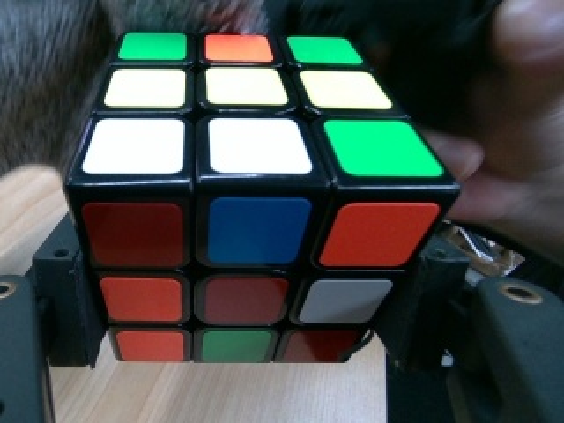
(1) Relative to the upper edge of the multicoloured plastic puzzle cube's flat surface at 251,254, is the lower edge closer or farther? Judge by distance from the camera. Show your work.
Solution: Normal (right, down, forward): x=0.16, y=0.67, z=-0.72
Result: farther
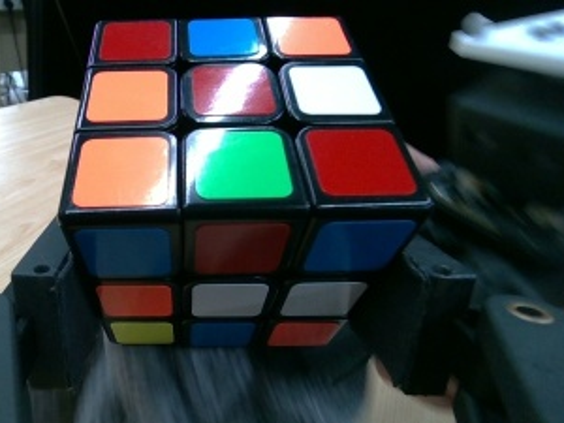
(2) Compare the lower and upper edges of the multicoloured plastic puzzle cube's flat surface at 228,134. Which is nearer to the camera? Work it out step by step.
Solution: Normal (right, down, forward): x=0.17, y=-0.55, z=-0.82
Result: the lower edge
